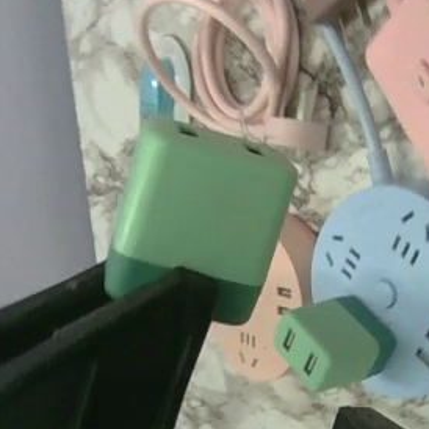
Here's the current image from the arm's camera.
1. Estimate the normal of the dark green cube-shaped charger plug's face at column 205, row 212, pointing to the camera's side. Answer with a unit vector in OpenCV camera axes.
(0.15, 0.16, -0.98)
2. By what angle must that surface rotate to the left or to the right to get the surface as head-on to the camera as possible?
turn it 8° to the left
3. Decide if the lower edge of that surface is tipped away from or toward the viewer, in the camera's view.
away from the viewer
